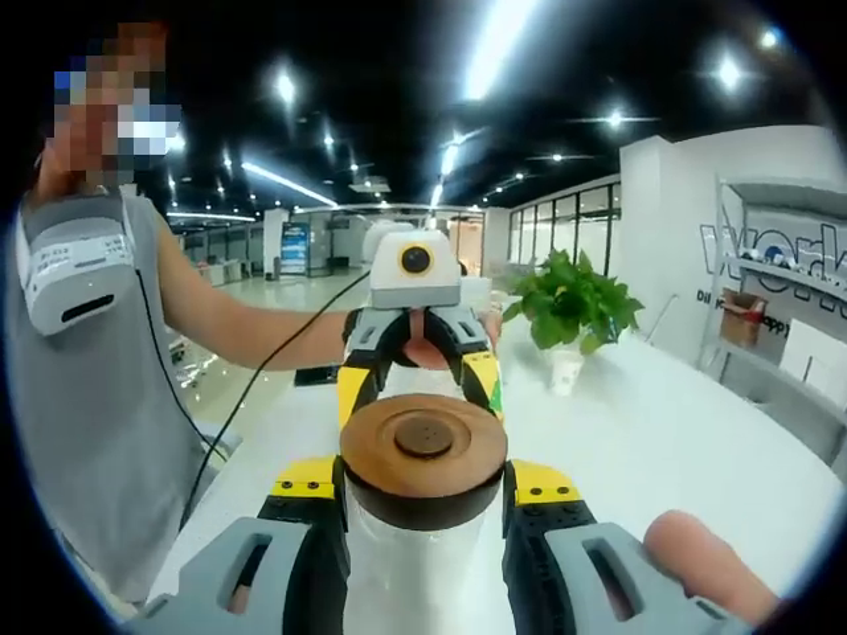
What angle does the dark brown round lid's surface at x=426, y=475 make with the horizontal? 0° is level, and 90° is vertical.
6°
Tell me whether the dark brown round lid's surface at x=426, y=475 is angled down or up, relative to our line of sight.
up
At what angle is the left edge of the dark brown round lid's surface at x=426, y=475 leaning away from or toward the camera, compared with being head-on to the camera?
toward the camera by 1°
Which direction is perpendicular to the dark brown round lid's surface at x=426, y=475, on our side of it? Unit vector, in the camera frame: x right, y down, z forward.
x=0.01, y=-0.94, z=-0.35
